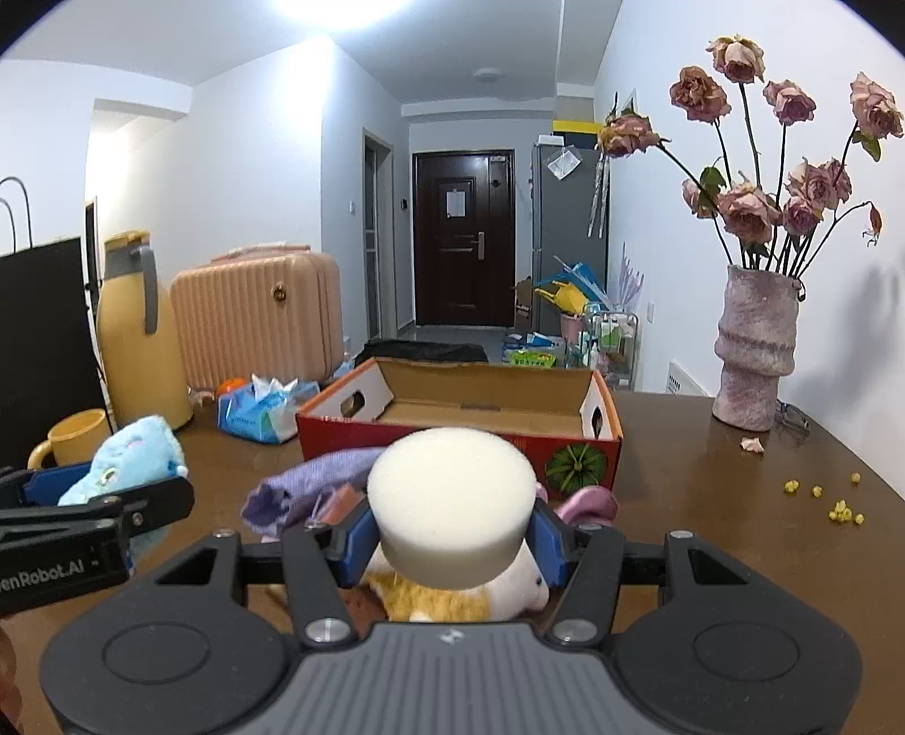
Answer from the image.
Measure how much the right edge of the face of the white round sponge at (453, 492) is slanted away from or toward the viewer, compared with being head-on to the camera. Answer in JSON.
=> {"direction": "away", "degrees": 2}
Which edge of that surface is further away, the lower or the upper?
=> the upper edge
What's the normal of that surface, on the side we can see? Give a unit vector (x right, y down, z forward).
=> [0.03, -0.83, -0.56]
